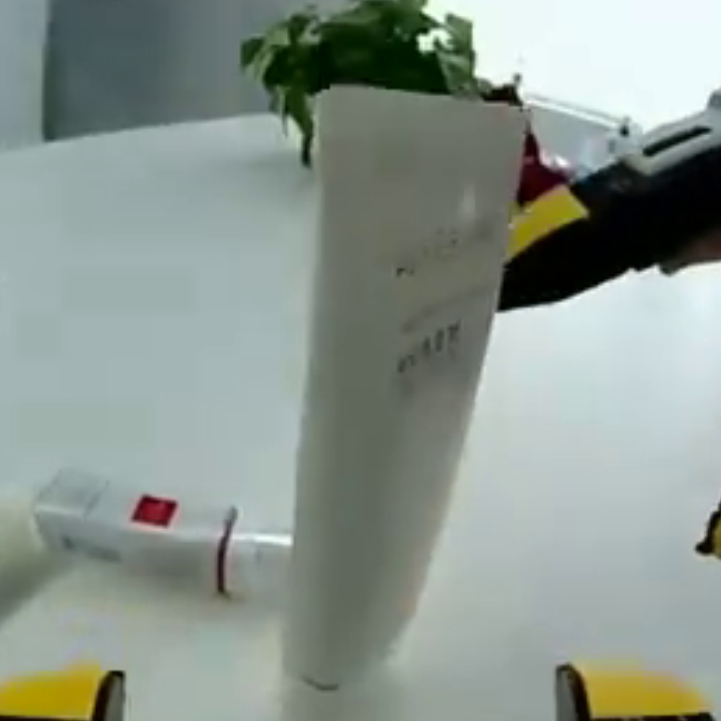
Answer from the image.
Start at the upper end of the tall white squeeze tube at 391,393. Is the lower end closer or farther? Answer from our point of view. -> Farther
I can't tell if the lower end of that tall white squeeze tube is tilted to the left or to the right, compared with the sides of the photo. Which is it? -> Left
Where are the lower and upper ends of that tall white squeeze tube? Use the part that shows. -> 336,690 and 437,95
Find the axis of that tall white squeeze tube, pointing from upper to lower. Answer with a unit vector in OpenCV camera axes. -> x=-0.12, y=0.88, z=0.45
